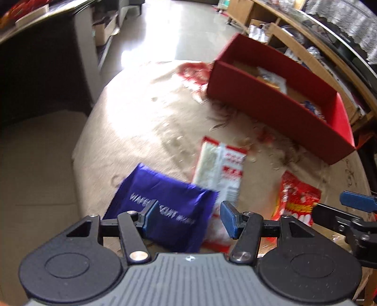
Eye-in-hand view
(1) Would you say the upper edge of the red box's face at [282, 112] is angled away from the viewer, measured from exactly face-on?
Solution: No.
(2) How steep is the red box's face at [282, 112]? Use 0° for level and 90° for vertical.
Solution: 89 degrees.
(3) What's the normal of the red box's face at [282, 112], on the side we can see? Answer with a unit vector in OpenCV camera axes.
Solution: (-0.40, 0.77, -0.50)
